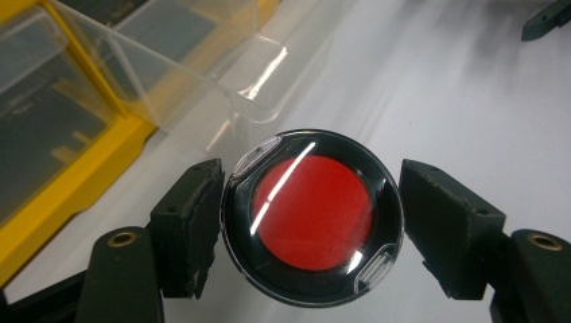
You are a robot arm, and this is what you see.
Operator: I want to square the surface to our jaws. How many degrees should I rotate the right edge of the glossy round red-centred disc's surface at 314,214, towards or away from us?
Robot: Turn it towards us by 1 degree.
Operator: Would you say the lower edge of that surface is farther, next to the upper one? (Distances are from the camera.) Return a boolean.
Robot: False
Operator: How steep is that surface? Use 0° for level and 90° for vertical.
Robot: 8 degrees.
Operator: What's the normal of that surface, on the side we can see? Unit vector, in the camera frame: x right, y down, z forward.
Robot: [0.01, -0.35, -0.93]
